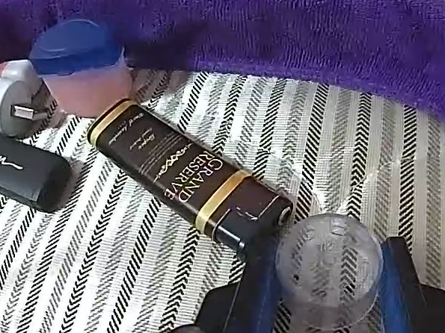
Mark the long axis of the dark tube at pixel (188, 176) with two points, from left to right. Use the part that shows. (102, 109) and (276, 239)
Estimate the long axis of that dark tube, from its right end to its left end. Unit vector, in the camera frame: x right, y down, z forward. [-0.72, -0.48, 0.50]
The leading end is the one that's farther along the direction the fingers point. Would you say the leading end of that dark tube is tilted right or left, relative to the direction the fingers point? left
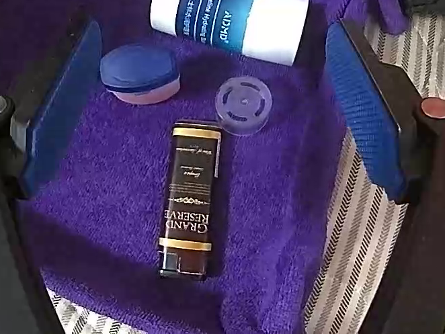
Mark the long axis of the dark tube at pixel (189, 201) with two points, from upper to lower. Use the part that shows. (201, 122) and (178, 278)
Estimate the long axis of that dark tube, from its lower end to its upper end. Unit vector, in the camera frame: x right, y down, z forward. [0.11, -0.99, 0.13]
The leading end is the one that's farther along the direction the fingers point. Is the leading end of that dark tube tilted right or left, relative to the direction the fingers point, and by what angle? right by 8 deg
